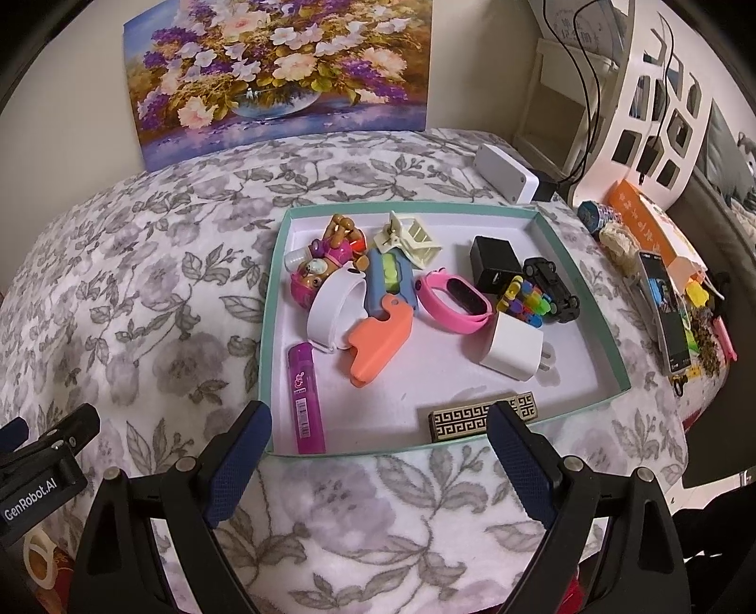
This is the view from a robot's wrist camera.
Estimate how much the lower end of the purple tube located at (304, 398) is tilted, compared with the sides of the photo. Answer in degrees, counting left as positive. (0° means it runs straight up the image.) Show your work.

Ends: lower (312, 454); upper (297, 342)
Result: -7

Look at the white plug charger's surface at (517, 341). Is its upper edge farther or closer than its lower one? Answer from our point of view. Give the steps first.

Normal (right, down, forward): x=0.06, y=-0.55, z=-0.83
Result: farther

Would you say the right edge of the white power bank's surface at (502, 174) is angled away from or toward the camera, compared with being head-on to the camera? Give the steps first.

Normal (right, down, forward): x=-0.94, y=0.17, z=-0.31
Result: toward

